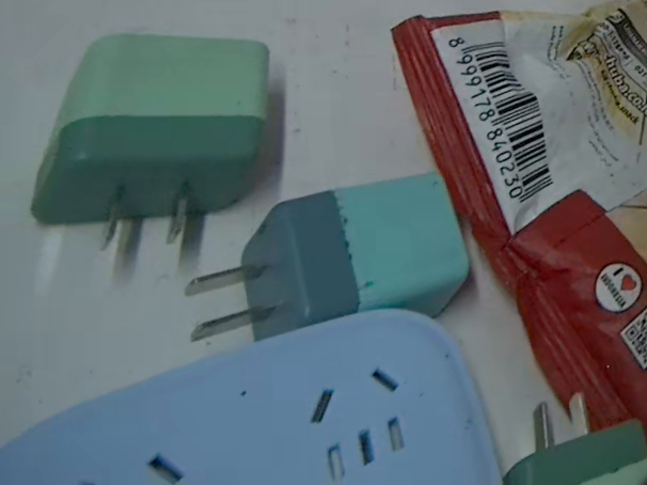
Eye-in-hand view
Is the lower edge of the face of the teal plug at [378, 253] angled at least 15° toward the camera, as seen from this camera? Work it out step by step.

Normal (right, down, forward): x=0.27, y=-0.51, z=-0.81
Result: yes

